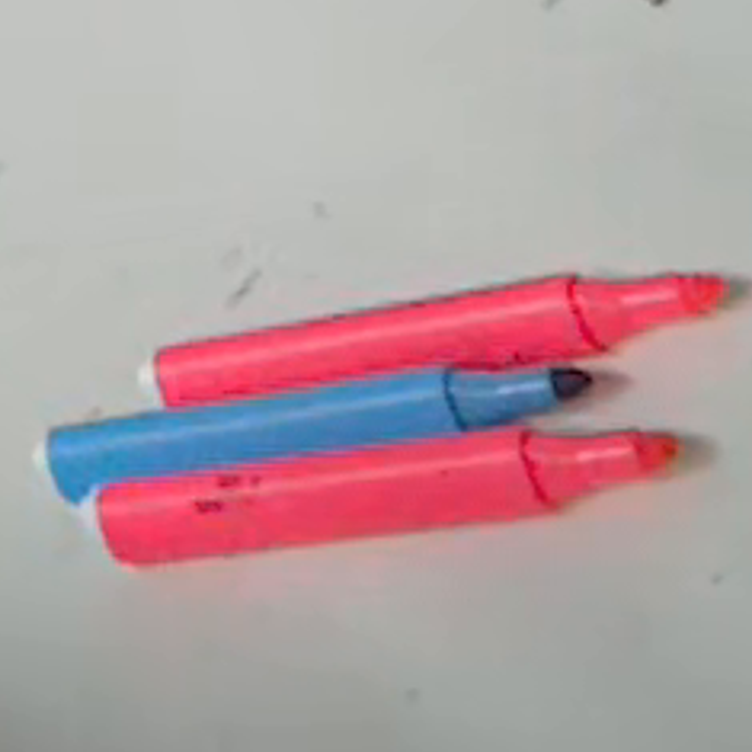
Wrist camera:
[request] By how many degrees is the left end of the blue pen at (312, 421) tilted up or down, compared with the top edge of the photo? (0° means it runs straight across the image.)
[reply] 8 deg down
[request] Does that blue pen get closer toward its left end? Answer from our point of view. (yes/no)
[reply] no
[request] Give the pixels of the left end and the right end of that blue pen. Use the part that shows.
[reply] (45, 459) and (597, 380)
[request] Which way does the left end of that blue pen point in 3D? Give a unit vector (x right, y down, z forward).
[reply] (-0.92, 0.18, 0.36)
